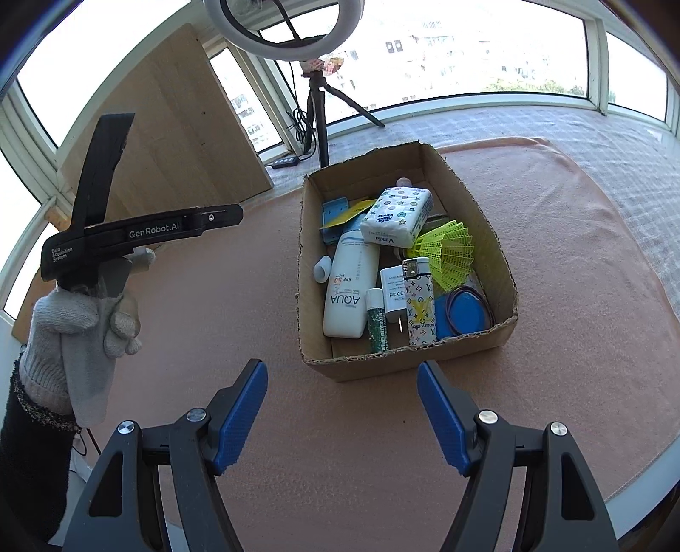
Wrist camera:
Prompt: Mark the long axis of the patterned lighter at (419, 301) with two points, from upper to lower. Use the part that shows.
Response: (415, 258) and (422, 345)

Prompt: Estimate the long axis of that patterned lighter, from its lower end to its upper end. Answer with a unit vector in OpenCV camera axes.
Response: (-0.09, -0.99, 0.11)

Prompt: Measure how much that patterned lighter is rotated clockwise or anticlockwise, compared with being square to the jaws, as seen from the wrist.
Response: 5° anticlockwise.

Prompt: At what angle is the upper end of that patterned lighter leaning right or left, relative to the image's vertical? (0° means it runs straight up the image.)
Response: 5° left.

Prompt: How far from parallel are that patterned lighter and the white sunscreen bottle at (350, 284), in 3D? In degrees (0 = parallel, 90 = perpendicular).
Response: 28°.

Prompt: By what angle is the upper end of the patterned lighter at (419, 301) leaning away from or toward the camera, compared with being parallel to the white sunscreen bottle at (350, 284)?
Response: 26° toward the camera.

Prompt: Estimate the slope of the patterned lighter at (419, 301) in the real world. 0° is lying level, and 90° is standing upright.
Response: 30°.

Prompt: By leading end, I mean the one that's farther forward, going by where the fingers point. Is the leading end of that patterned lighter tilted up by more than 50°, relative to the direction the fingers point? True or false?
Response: True.

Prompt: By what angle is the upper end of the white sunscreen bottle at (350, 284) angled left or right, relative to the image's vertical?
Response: 13° right.

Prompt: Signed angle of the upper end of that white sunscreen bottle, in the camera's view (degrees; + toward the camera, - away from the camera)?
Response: -27

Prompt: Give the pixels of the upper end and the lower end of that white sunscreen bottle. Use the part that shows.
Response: (362, 230) and (337, 339)

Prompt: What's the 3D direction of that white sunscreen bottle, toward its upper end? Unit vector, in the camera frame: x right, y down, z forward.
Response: (0.22, -0.86, 0.46)

